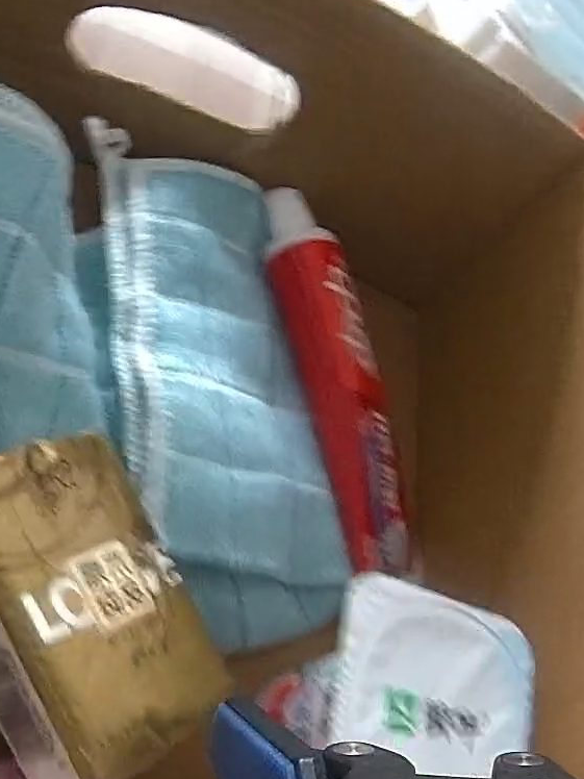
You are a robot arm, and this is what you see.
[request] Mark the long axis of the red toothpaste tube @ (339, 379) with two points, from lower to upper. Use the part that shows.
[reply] (387, 575) and (276, 187)
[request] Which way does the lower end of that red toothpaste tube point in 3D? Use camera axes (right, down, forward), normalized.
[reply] (0.25, 0.94, -0.25)
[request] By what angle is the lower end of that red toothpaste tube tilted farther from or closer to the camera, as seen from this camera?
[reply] 16 degrees closer
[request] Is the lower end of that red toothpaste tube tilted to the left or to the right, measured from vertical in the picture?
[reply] right
